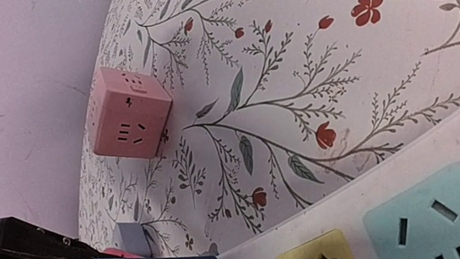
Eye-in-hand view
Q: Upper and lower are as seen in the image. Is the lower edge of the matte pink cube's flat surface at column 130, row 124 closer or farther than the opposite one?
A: Farther.
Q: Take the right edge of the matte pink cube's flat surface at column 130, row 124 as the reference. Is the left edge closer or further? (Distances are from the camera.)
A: Closer.
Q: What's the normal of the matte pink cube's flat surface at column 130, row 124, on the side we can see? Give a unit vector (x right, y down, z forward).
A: (0.47, 0.49, -0.74)
